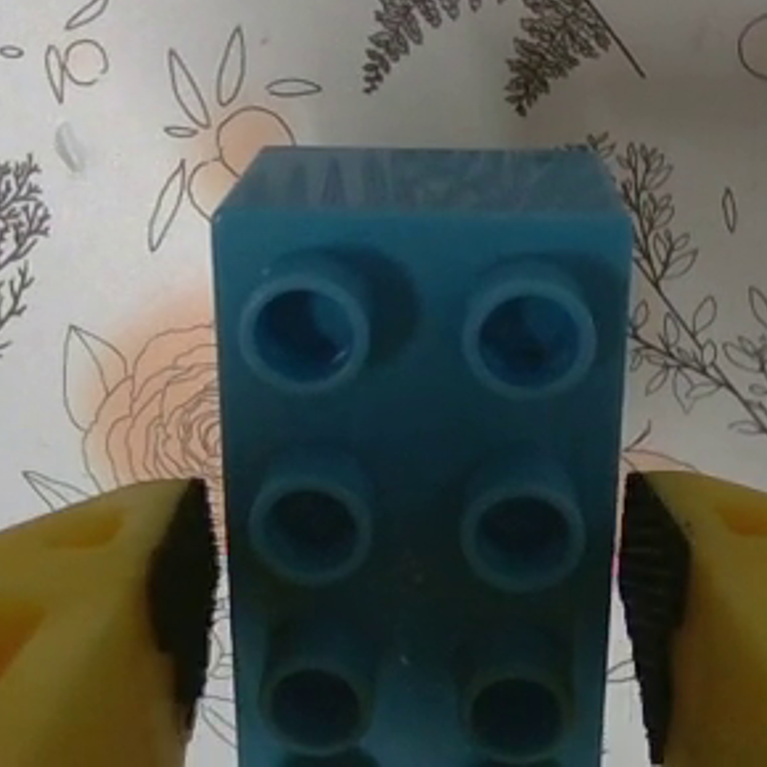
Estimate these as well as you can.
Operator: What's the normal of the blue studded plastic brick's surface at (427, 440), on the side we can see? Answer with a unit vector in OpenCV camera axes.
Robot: (-0.06, 0.38, -0.92)
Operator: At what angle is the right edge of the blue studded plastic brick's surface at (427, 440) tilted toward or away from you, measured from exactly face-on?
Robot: 1° toward me.
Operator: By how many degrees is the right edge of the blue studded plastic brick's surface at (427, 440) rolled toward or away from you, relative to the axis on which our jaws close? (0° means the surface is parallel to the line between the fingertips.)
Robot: 2° toward me.
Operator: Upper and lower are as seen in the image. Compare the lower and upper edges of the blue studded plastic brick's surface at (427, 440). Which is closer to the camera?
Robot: The upper edge.
